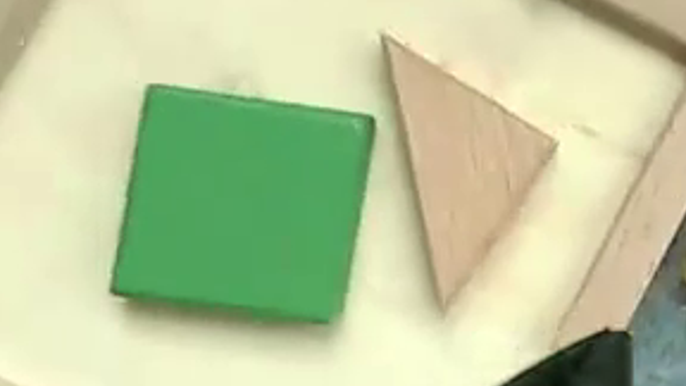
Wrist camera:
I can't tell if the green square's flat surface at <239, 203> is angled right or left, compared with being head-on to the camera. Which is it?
Left.
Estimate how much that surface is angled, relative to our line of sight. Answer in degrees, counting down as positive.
1
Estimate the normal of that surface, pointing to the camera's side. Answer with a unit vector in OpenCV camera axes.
[-0.19, 0.00, -0.98]
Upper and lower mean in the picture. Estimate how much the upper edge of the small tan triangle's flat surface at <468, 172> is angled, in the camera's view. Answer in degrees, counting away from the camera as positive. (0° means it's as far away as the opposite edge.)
1
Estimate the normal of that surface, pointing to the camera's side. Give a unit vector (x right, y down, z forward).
[-0.19, 0.00, -0.98]
